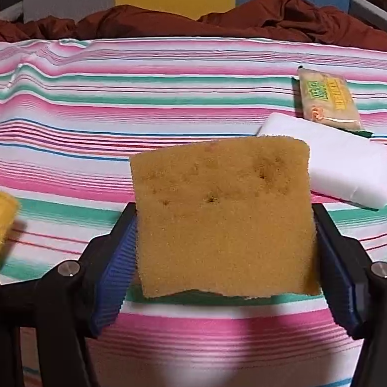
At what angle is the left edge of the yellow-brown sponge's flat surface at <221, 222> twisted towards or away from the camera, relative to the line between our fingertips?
away from the camera by 7°
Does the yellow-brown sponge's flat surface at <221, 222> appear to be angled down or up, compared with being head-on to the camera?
up
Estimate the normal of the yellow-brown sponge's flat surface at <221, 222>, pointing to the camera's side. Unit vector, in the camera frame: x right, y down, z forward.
(-0.20, -0.32, -0.92)
